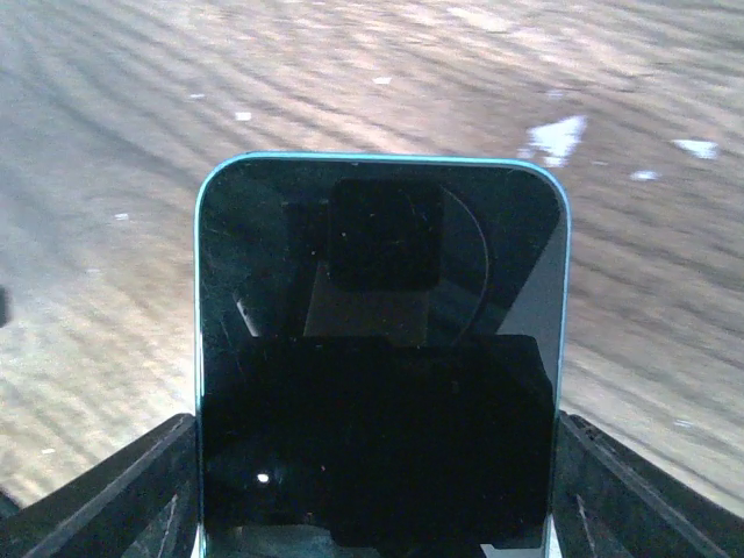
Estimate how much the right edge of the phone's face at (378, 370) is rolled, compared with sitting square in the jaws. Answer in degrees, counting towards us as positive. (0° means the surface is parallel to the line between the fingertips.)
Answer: -2
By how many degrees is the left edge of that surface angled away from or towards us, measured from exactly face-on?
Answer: 2 deg towards
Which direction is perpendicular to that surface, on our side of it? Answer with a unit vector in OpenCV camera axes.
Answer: x=0.03, y=0.04, z=-1.00
